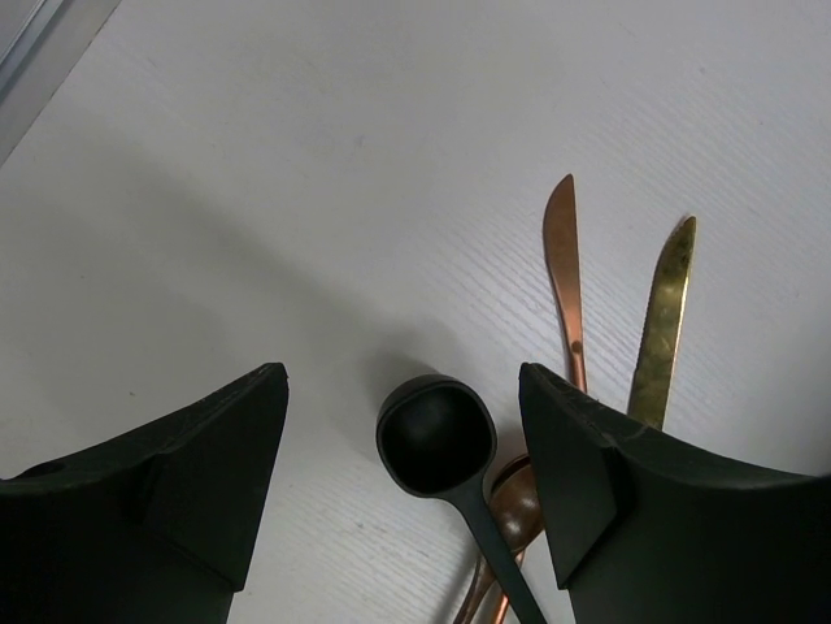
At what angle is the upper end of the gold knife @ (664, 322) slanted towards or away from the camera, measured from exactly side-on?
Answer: 0 degrees
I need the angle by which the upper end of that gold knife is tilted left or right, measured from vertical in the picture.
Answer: right by 11 degrees
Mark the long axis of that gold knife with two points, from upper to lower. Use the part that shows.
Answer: (684, 215) and (644, 425)
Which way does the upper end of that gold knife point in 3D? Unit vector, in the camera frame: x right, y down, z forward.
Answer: (0.16, -0.99, -0.05)
